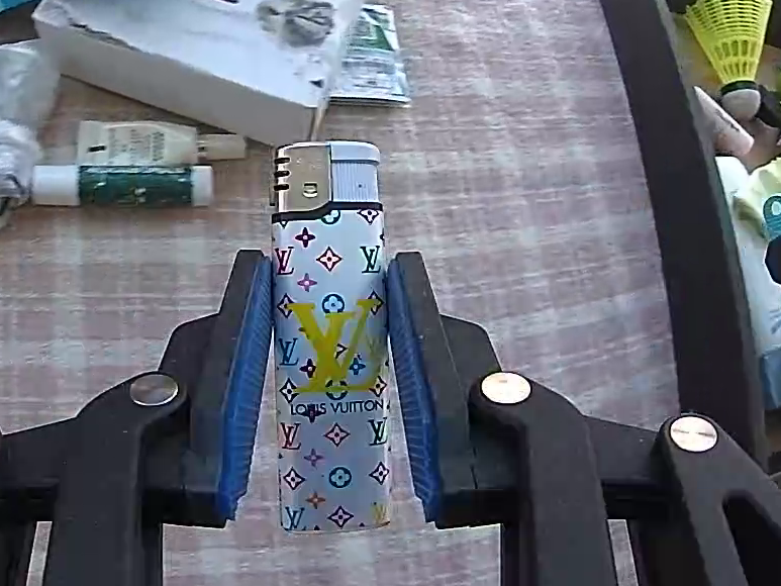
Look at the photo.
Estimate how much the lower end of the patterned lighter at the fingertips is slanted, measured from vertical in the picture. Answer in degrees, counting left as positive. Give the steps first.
Ends: lower (337, 531); upper (327, 142)
Result: -1
